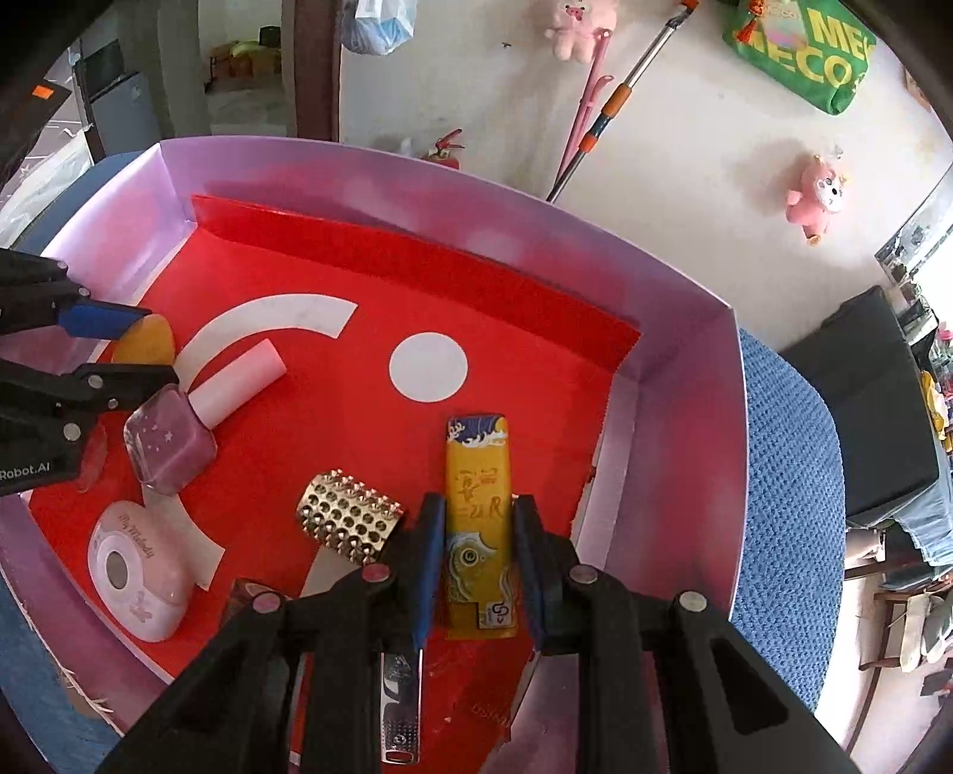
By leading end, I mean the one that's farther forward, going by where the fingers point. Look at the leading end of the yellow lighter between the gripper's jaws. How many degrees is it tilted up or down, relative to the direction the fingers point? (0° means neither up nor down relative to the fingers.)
Up by 50 deg
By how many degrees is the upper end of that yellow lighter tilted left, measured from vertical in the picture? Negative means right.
2
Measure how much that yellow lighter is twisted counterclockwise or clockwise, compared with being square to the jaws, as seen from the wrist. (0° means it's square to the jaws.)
Counterclockwise by 2 deg
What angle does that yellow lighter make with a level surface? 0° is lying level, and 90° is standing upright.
2 deg
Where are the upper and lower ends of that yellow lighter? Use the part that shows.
(474, 415) and (482, 639)
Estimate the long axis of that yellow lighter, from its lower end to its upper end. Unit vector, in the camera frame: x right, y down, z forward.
x=-0.03, y=-0.88, z=0.48
